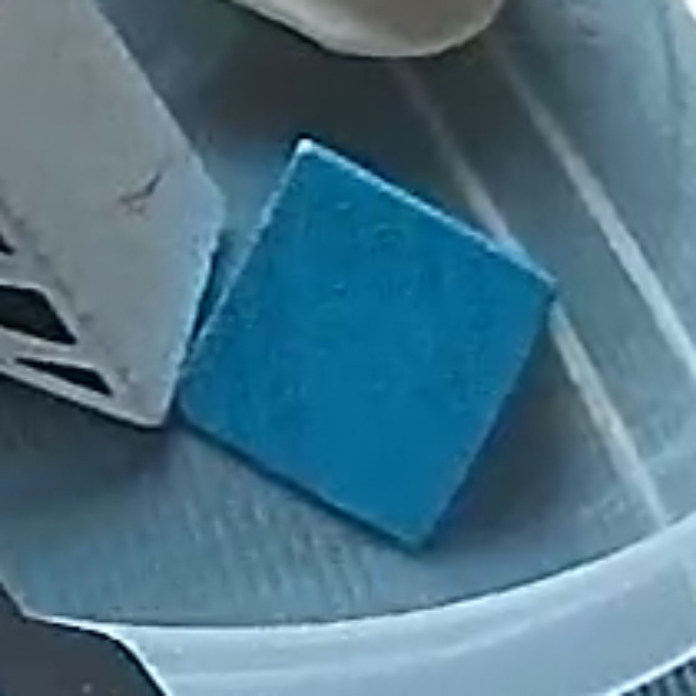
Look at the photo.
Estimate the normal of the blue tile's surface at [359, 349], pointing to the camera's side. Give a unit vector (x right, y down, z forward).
[-0.01, 0.06, -1.00]
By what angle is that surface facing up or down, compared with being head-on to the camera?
3° down
